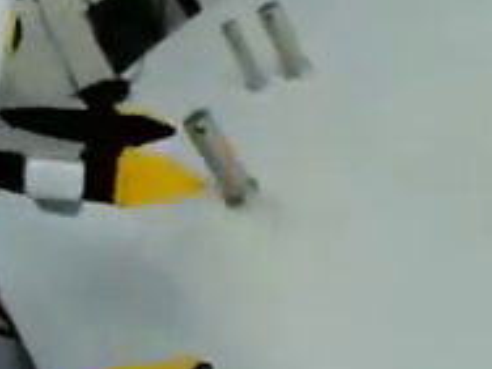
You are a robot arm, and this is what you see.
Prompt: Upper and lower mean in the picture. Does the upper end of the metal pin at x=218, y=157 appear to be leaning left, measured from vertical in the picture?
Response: Yes

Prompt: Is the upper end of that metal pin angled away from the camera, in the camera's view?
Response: No

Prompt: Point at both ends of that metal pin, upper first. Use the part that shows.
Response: x=192, y=112 and x=246, y=200

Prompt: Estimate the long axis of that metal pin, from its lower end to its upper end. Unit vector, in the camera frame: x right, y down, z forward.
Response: x=-0.45, y=-0.71, z=-0.54

